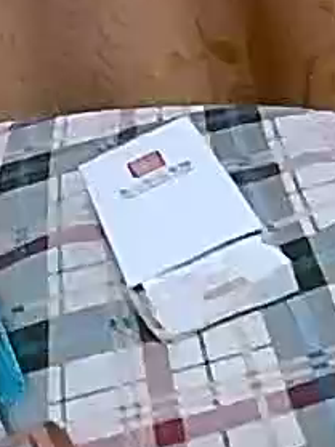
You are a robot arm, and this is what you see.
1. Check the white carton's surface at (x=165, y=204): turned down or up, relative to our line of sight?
Up.
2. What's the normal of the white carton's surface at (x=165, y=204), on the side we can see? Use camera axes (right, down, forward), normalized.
(-0.31, -0.77, -0.55)
